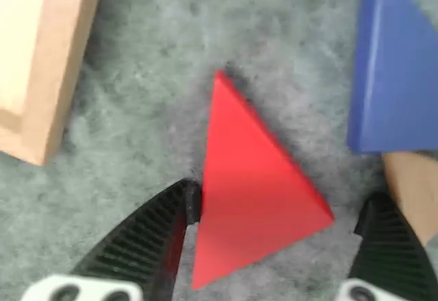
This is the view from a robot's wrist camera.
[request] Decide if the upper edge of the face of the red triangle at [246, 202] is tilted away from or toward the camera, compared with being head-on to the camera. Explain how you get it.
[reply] Normal (right, down, forward): [-0.08, 0.49, -0.87]
Result: toward the camera
